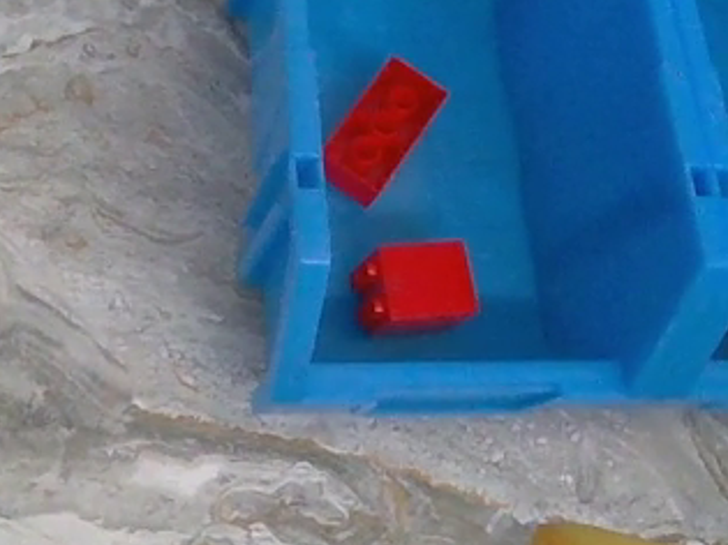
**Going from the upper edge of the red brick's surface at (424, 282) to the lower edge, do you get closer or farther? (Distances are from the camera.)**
Closer

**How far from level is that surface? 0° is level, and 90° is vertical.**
2 degrees

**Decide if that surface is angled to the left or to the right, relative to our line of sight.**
Right

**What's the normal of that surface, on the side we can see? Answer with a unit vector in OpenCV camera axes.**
(0.27, -0.28, -0.92)

